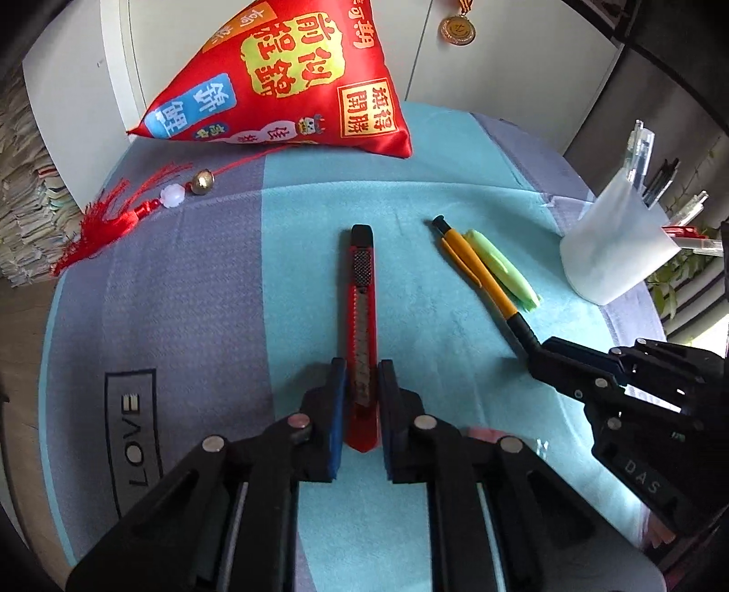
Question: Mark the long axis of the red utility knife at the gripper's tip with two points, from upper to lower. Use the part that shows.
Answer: (362, 224) and (362, 452)

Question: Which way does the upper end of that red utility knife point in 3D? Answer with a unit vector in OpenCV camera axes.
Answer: [-0.01, -0.87, 0.49]

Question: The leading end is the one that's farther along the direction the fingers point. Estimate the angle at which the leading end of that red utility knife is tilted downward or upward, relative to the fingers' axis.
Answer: 45° upward

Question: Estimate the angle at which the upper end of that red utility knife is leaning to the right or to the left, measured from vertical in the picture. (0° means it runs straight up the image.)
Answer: 0°

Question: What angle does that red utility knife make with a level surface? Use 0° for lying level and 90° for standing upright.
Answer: 2°

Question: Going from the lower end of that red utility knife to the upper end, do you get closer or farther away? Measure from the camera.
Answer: farther away

